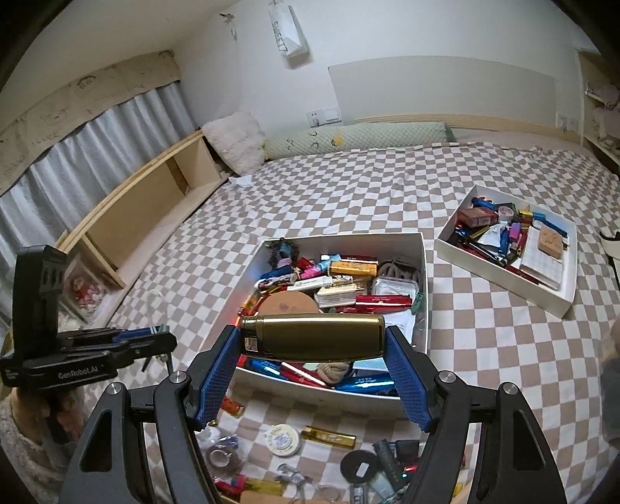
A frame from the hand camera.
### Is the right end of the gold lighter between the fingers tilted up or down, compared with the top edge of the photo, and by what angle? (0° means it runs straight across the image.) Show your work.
Ends: right (386, 338); left (237, 335)
Result: down by 1°

